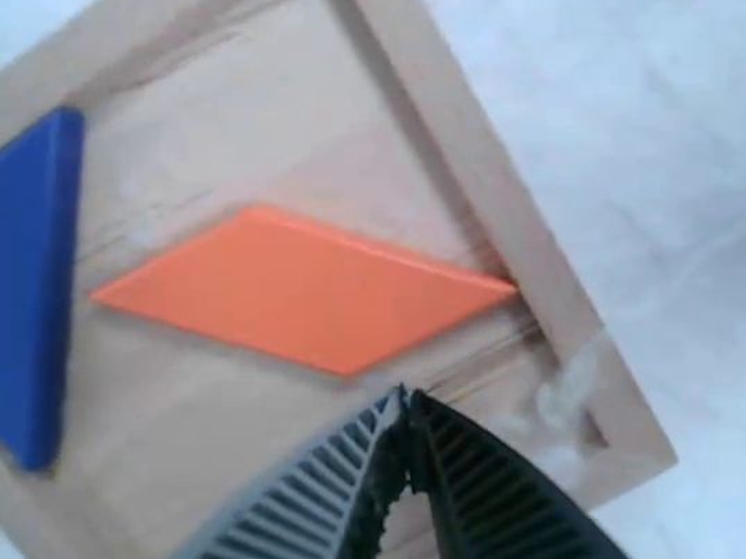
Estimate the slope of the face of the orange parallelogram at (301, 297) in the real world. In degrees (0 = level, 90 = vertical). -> 5°.
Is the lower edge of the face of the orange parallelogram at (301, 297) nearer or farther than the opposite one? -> Farther.
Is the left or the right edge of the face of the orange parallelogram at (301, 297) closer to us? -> The right edge.
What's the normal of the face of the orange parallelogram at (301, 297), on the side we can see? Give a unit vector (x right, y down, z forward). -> [-0.14, 0.19, -0.97]
